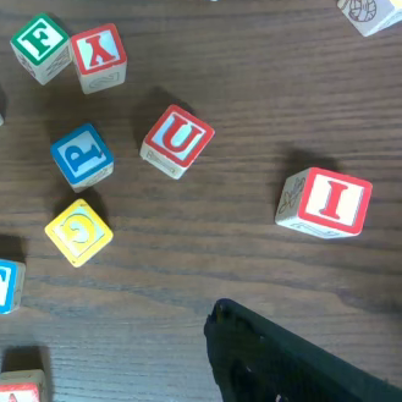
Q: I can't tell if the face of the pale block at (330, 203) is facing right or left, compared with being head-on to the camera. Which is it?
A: right
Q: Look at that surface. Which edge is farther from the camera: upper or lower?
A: upper
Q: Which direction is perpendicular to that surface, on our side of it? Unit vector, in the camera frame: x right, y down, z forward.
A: [0.20, -0.16, -0.97]
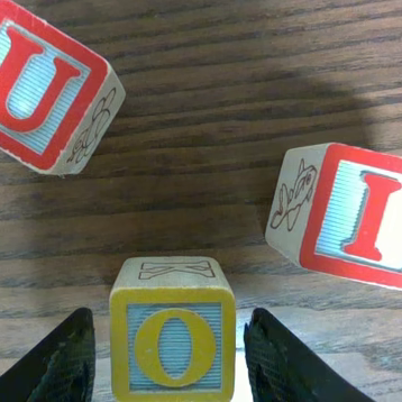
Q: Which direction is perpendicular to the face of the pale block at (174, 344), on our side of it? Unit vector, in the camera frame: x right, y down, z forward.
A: [0.10, 0.07, -0.99]
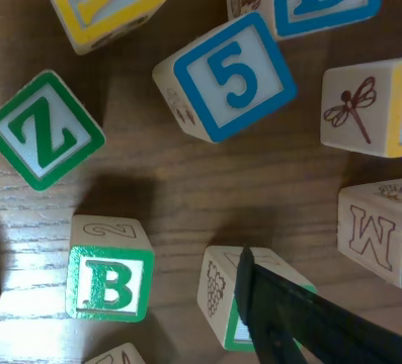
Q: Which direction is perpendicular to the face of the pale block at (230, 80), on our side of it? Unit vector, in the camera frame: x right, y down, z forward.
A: [0.33, 0.26, -0.91]
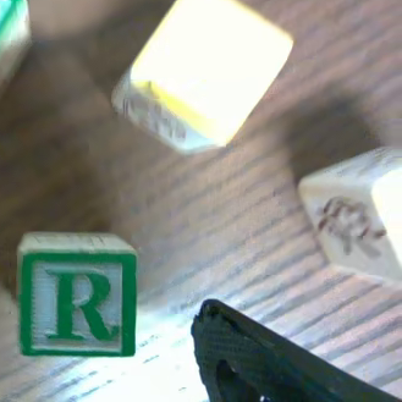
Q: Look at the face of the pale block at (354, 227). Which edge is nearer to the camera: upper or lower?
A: upper
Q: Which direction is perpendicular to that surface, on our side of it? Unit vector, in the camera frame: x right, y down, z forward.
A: [-0.87, 0.37, -0.33]
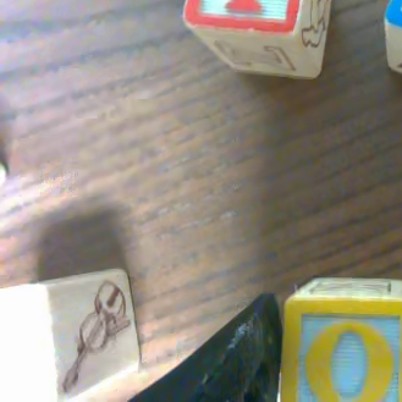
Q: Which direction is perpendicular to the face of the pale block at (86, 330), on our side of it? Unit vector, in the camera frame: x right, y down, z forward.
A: [0.88, -0.20, -0.43]
